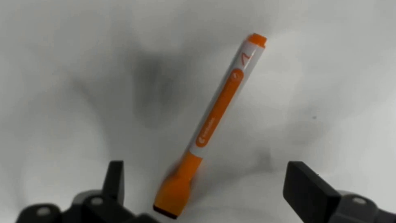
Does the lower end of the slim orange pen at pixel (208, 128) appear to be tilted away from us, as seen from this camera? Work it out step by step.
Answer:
Ends: lower (162, 214); upper (258, 34)
Axis, upper to lower (right, down, forward): (-0.45, 0.89, 0.10)
Result: Yes
